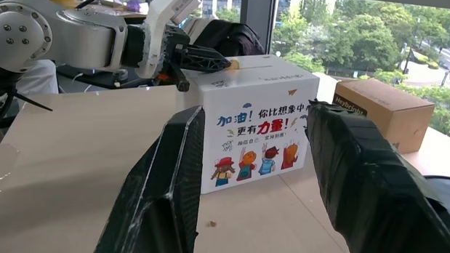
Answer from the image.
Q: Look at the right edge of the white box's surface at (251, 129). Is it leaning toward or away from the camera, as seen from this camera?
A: away
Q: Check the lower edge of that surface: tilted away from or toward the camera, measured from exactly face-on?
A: away
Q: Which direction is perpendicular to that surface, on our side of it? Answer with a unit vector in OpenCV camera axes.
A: x=0.41, y=0.50, z=-0.76
